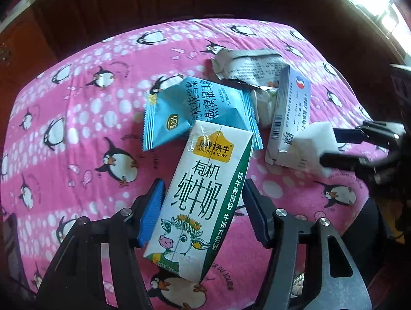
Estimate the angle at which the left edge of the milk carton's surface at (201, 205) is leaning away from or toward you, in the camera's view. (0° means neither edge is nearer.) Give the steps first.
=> Normal (right, down, forward): [-0.14, -0.32, -0.94]
Result: Away by 10°.
